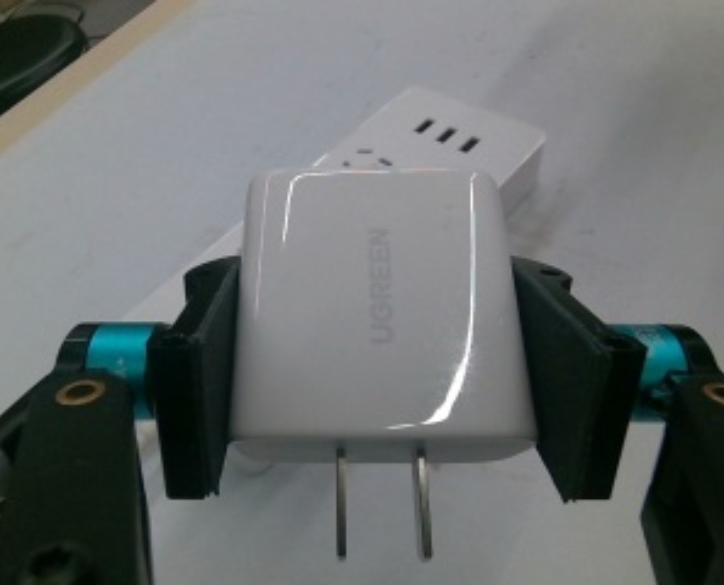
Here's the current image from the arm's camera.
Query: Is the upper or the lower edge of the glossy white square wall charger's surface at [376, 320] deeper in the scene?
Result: The upper edge
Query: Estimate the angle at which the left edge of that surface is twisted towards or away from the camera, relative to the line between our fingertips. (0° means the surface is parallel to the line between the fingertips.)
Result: Away from the camera by 4 deg
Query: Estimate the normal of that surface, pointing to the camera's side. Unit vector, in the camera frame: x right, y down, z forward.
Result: x=-0.01, y=-0.39, z=-0.92
